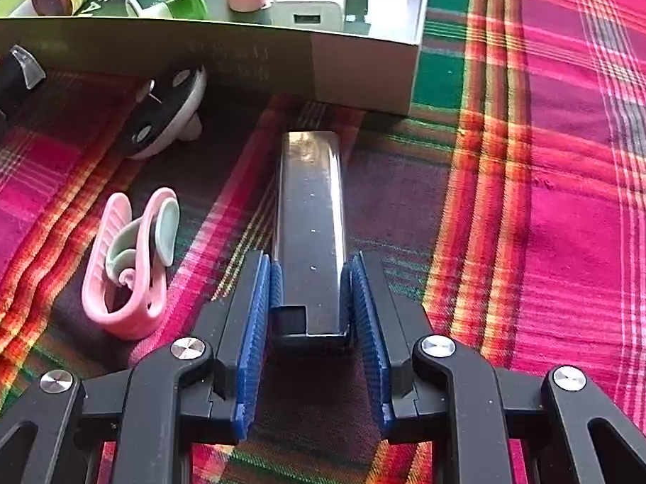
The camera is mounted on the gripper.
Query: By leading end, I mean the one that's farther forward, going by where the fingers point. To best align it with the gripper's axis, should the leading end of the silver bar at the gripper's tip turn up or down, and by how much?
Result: turn it 35° down
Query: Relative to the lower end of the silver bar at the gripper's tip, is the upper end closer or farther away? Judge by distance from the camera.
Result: farther away
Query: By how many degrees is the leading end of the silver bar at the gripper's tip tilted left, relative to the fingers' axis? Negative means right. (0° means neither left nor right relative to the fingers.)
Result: 2
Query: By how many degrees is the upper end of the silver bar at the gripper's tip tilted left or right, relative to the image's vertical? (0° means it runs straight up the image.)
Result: 2° left
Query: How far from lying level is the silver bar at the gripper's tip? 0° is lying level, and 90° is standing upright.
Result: 2°
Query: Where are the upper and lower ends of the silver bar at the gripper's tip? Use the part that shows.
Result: (306,131) and (314,345)
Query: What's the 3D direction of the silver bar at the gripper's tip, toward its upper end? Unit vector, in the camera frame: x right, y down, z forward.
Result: (-0.05, -0.88, 0.48)
